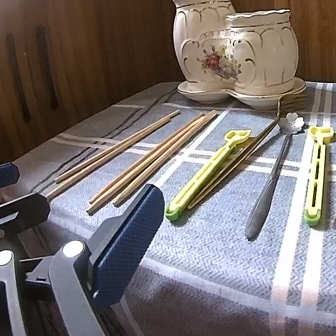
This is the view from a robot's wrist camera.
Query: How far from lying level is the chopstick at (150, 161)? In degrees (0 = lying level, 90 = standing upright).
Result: 0 degrees.
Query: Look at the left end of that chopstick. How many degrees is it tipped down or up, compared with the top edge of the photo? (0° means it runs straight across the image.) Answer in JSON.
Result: {"direction": "down", "degrees": 39}
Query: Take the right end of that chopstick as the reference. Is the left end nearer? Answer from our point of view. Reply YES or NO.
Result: YES
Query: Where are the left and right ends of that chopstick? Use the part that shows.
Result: (87, 212) and (215, 110)
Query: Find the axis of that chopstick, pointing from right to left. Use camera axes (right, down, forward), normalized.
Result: (-0.58, 0.51, -0.64)
